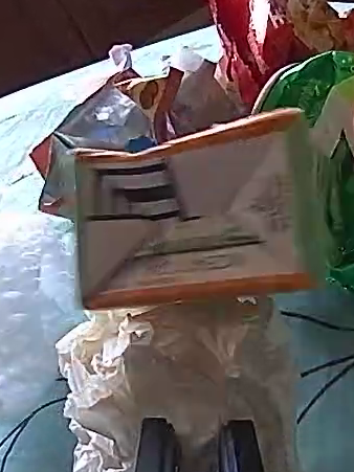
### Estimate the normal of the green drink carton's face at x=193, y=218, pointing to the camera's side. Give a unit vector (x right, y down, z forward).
(-0.33, -0.10, -0.94)

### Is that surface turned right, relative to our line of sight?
no

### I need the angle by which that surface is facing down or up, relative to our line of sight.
8° up

